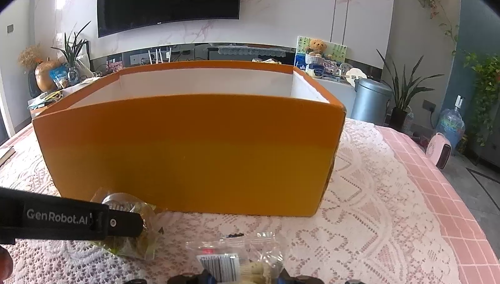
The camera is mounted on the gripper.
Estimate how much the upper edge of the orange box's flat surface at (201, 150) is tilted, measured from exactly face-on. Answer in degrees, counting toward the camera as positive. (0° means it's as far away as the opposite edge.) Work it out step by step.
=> Normal (right, down, forward): (0.01, 0.45, -0.89)
Result: 29
